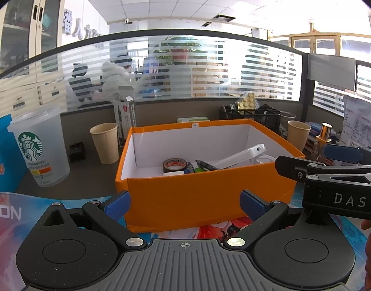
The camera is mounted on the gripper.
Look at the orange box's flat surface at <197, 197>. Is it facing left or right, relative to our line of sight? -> Right.
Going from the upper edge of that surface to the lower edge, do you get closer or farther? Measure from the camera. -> Farther.
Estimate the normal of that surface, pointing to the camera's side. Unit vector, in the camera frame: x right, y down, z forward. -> x=0.17, y=0.39, z=-0.90
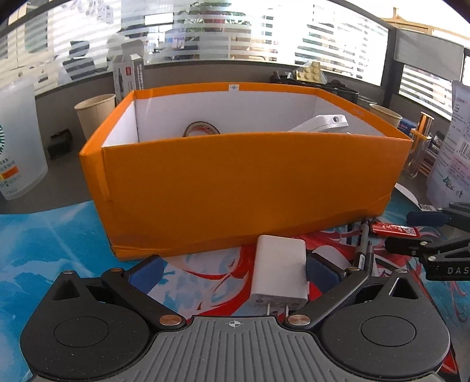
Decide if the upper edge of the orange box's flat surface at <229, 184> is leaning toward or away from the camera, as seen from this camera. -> Toward.
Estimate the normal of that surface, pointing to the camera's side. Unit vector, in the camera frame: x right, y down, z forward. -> x=0.23, y=0.56, z=-0.79
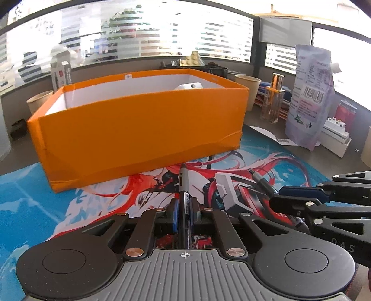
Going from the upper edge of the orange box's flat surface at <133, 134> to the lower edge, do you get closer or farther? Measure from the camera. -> Farther.
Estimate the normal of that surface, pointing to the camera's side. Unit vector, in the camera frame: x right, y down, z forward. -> x=0.41, y=0.49, z=-0.77
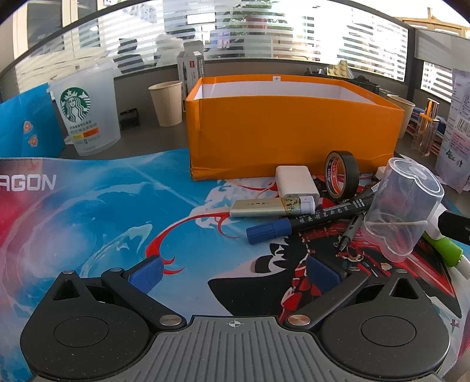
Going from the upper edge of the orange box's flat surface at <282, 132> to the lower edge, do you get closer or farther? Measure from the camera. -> Farther.
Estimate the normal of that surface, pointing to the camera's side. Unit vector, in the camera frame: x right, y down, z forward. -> x=0.05, y=0.58, z=-0.81
